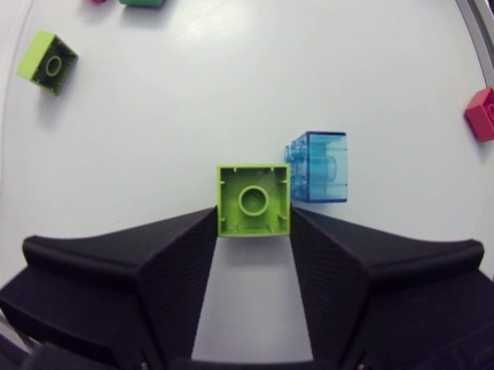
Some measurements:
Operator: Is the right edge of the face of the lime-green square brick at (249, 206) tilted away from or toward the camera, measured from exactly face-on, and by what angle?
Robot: Away from the camera by 3 degrees.
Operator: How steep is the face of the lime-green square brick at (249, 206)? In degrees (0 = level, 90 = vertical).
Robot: 3 degrees.
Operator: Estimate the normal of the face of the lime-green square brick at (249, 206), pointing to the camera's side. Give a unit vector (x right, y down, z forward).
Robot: (0.04, 0.05, -1.00)
